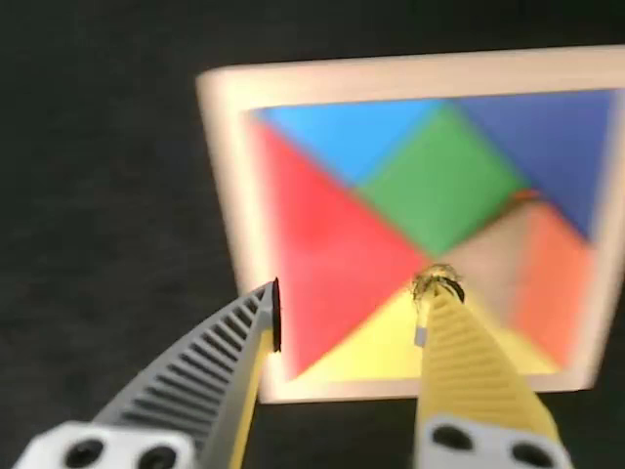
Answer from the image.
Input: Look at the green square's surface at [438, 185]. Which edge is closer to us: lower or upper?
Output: The upper edge.
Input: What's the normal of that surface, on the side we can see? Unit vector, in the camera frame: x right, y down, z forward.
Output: x=0.03, y=0.46, z=-0.89
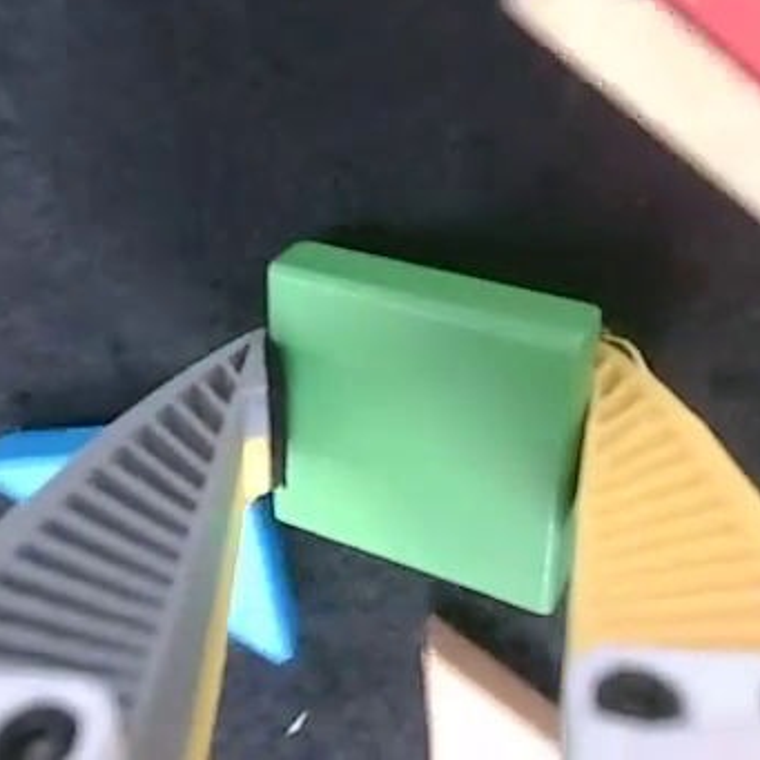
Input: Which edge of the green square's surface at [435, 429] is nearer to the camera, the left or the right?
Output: The right edge.
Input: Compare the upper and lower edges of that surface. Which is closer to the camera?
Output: The upper edge.
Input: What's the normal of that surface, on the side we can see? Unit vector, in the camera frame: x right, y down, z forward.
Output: x=-0.33, y=0.53, z=-0.78
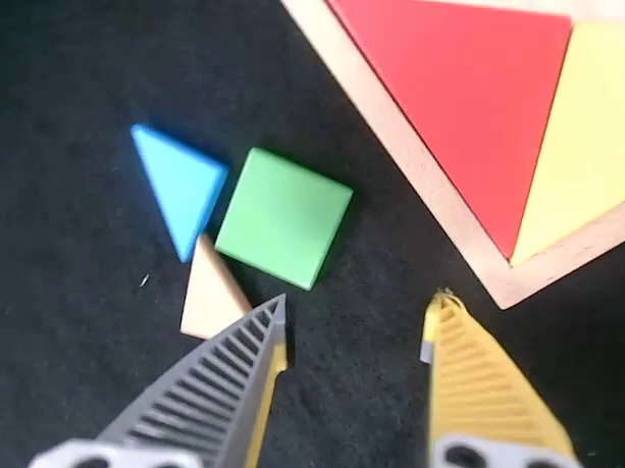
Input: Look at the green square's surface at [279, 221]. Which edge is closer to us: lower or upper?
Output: The upper edge.
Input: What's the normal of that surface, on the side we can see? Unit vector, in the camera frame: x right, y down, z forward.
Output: x=-0.16, y=0.19, z=-0.97
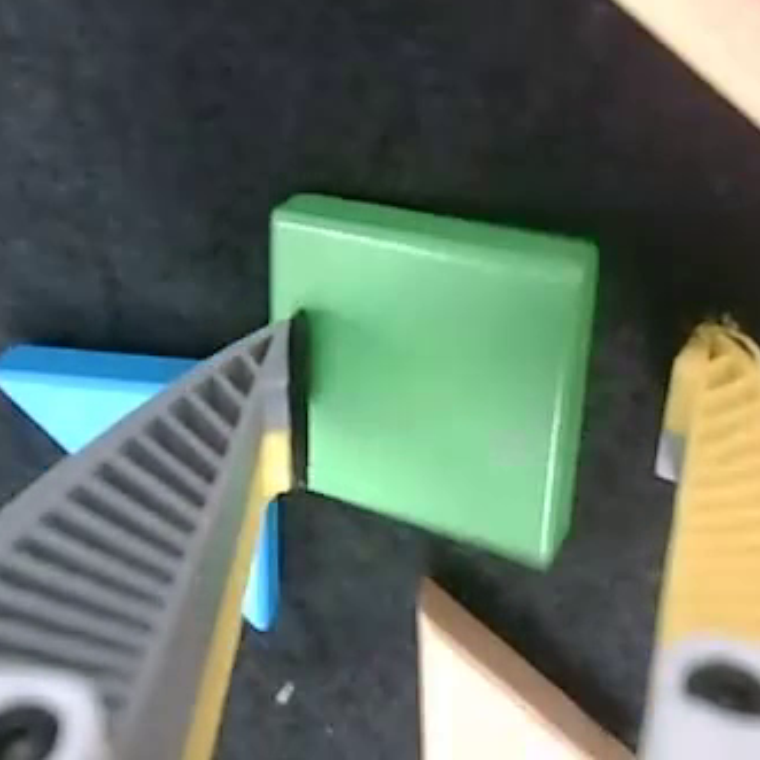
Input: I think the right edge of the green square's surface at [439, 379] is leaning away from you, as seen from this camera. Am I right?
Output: No.
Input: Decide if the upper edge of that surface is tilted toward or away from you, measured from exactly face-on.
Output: Toward me.
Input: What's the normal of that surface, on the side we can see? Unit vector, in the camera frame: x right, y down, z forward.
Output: x=-0.21, y=0.47, z=-0.86
